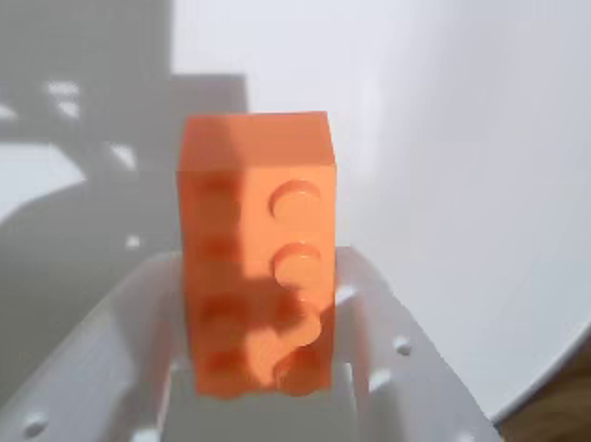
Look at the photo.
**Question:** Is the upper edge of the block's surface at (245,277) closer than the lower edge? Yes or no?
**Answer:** yes

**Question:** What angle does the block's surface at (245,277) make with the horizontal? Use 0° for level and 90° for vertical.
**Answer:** 11°

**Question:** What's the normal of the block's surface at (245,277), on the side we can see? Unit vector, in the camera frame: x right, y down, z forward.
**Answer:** (0.04, 0.47, -0.88)

